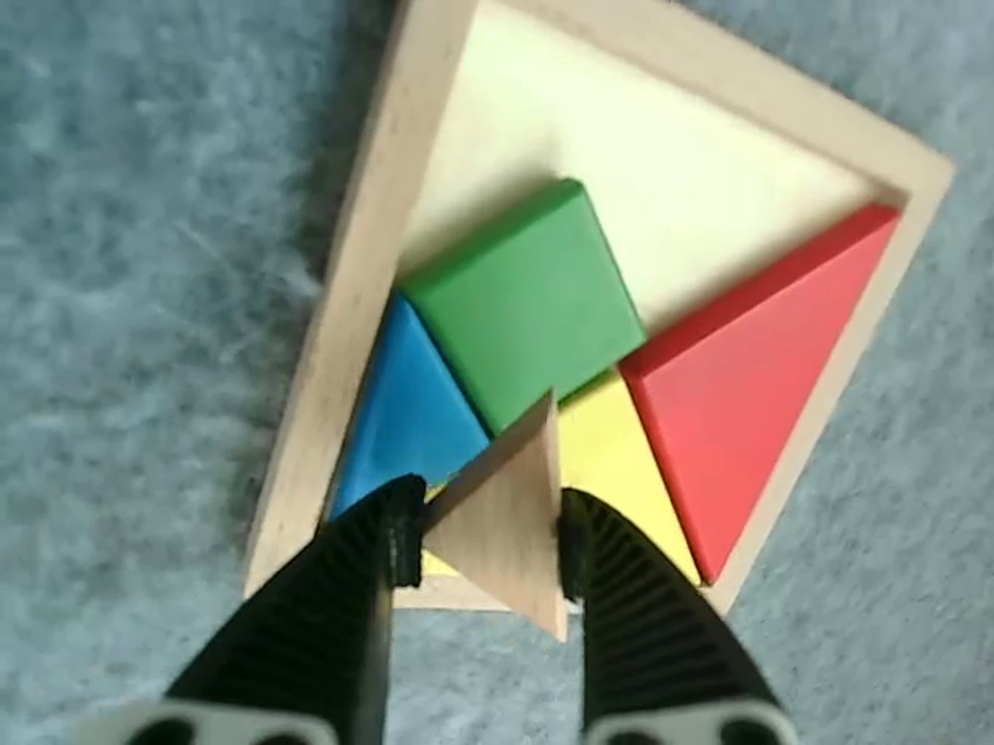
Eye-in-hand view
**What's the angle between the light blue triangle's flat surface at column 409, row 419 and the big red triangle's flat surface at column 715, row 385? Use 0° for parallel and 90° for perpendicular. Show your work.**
Normal (right, down, forward): x=0.34, y=0.43, z=-0.84
Other normal: x=0.36, y=0.40, z=-0.84
Result: 2 degrees

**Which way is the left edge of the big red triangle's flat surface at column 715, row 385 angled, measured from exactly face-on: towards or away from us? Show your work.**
Normal (right, down, forward): x=0.36, y=0.40, z=-0.84
Result: Towards

